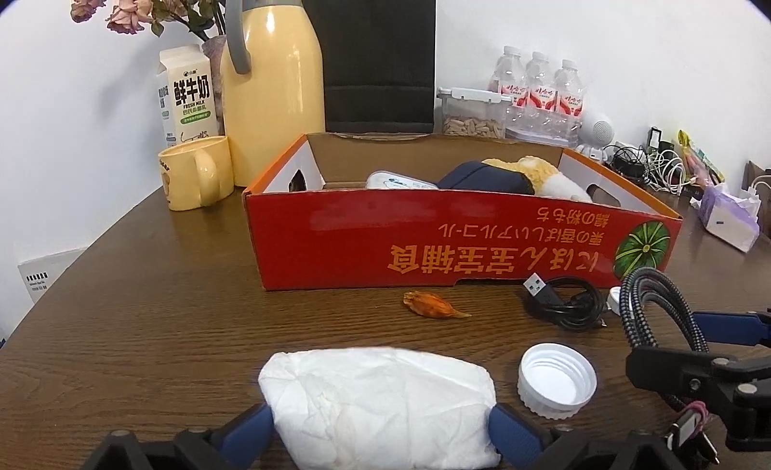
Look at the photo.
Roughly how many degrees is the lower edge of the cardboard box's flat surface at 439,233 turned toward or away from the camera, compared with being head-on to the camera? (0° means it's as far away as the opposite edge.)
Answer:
28° away
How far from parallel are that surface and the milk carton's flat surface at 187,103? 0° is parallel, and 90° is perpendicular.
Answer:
45°
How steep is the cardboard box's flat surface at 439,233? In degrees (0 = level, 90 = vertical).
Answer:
87°
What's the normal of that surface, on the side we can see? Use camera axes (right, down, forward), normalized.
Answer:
[0.05, 0.47, -0.88]
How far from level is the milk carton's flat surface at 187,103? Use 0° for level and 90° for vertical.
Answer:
88°
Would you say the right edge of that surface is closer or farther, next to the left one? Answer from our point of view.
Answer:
Farther
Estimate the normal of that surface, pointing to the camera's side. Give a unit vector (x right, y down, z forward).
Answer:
[0.73, 0.27, -0.62]
